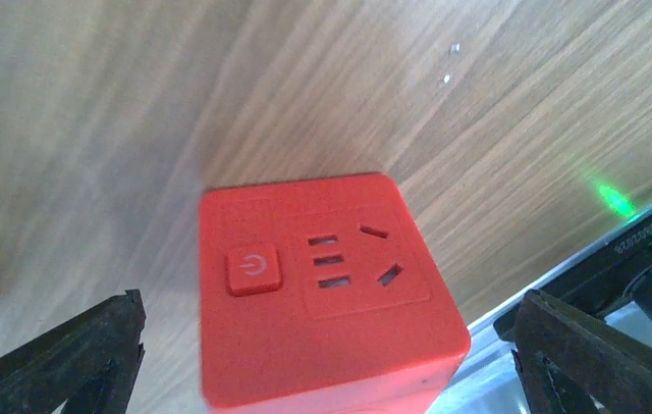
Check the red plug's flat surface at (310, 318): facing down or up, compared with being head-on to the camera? Up.
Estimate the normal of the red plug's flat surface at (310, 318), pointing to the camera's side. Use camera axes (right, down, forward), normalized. [0.07, -0.68, -0.73]
